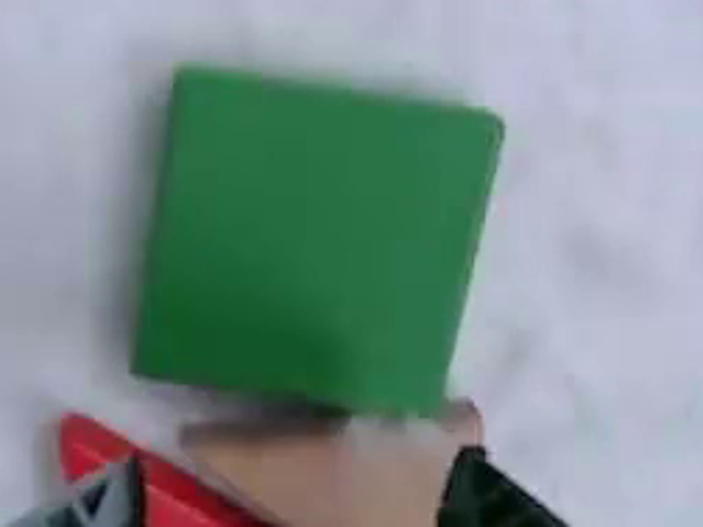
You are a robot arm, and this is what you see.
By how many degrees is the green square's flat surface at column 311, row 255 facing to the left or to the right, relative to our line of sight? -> To the right by 3 degrees.
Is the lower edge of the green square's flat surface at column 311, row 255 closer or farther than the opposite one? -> Farther.
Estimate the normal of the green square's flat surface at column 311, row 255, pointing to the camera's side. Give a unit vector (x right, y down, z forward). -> (0.08, 0.26, -0.96)
